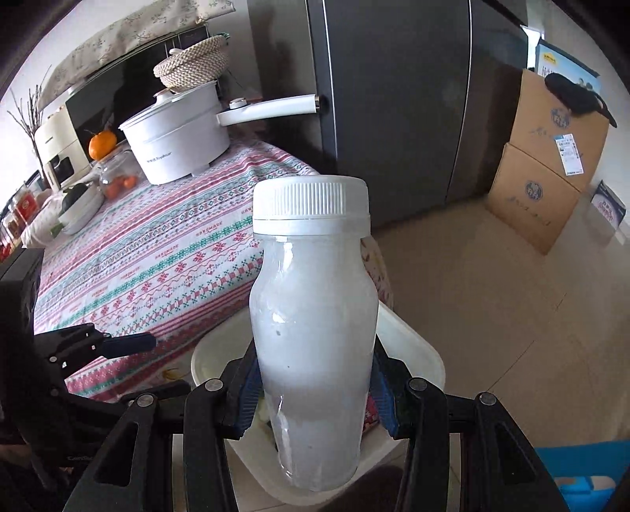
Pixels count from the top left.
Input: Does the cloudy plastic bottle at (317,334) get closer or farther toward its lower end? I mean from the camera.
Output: farther
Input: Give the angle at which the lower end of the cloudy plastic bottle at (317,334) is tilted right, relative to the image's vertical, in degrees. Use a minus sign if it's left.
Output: 2
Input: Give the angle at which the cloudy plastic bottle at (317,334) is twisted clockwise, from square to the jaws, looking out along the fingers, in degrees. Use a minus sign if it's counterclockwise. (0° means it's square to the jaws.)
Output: -2
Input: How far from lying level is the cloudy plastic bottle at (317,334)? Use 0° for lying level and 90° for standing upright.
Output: 46 degrees
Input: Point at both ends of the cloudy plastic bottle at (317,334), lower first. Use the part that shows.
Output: (321,491) and (312,175)
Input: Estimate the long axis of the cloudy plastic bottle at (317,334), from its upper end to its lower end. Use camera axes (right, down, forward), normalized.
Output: (0.03, 1.00, 0.09)
